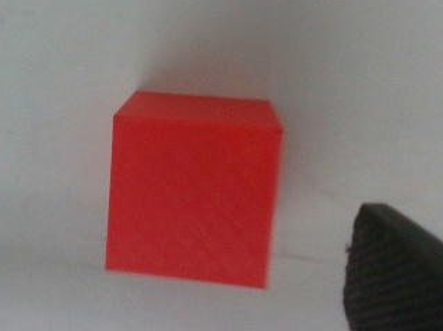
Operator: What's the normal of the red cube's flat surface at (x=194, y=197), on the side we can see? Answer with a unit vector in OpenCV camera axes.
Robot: (0.01, 0.28, -0.96)
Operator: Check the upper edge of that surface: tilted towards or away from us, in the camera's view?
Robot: Towards.
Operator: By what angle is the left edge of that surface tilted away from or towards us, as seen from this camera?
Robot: 2° away.
